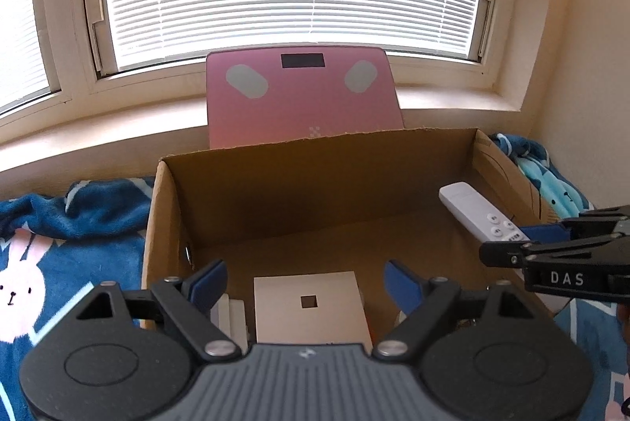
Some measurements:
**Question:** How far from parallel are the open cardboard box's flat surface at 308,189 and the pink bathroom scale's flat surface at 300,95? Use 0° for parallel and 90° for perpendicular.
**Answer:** 52°

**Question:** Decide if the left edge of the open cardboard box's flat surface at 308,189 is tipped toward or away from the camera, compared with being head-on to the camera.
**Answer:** toward the camera

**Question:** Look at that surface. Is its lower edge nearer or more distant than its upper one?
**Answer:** more distant

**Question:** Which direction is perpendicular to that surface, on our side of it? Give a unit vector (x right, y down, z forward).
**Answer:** (0.26, 0.73, -0.63)

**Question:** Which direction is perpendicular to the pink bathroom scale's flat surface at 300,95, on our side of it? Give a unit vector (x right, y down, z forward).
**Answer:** (0.21, -0.07, -0.97)

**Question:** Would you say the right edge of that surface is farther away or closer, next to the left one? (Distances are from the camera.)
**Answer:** farther away

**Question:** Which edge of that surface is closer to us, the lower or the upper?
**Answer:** the lower edge

